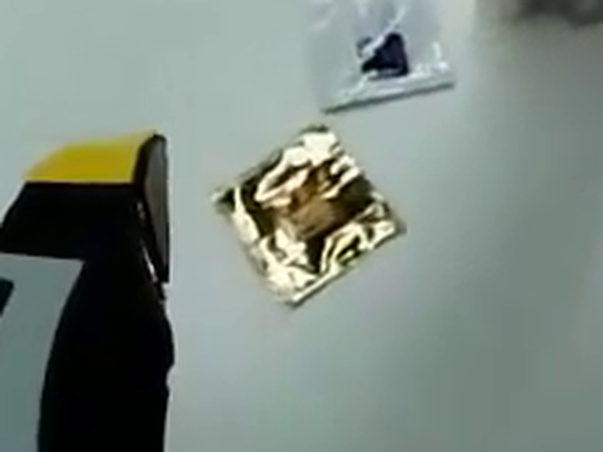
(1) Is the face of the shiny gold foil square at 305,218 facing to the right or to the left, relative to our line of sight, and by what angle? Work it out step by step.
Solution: Normal (right, down, forward): [-0.28, -0.20, -0.94]
Result: Left by 16°.
